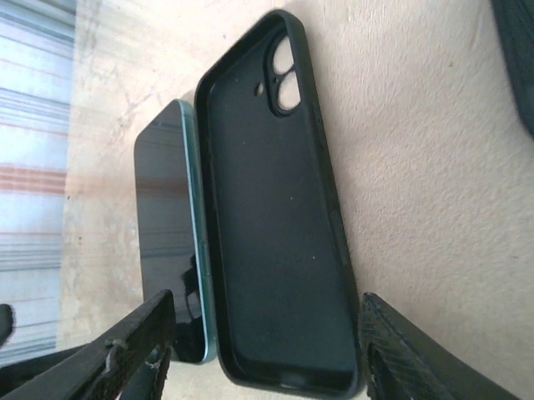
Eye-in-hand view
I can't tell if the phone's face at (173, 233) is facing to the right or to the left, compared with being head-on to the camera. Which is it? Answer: To the left.
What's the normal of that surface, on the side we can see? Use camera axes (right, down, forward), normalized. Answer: (-0.72, -0.04, -0.70)
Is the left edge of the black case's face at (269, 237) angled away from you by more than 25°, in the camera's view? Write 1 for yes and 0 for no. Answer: 1
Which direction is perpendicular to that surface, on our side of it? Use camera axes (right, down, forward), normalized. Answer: (-0.71, -0.07, -0.70)
